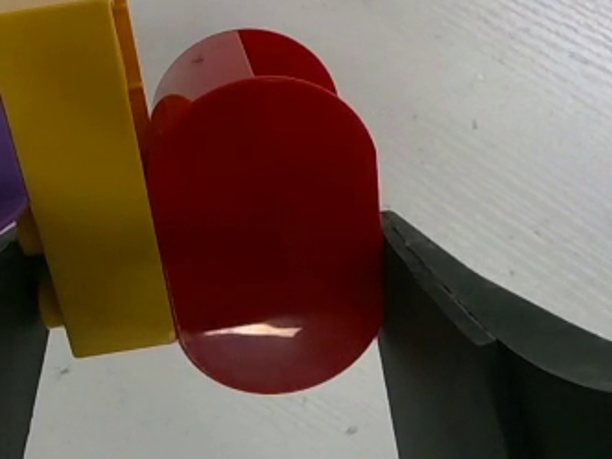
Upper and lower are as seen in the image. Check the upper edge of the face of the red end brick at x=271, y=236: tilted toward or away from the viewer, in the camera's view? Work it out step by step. Normal (right, down, forward): (0.16, 0.44, -0.89)
Result: toward
